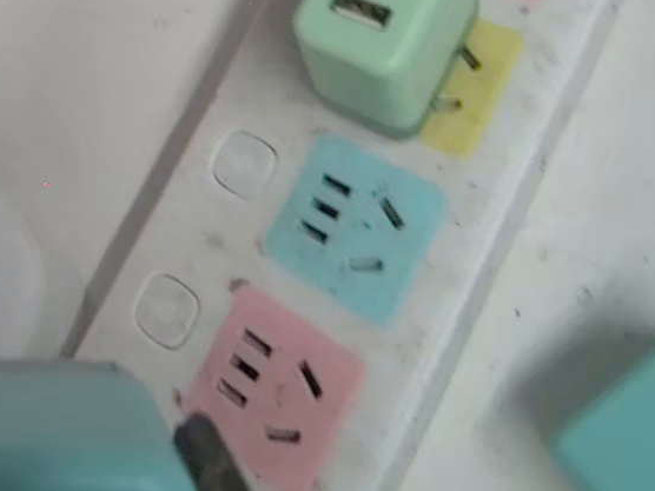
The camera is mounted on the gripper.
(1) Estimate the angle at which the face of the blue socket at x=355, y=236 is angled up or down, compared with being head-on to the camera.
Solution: Up by 12°
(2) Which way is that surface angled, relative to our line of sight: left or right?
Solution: Left
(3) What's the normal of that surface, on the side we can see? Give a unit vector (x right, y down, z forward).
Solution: x=-0.20, y=-0.19, z=-0.96
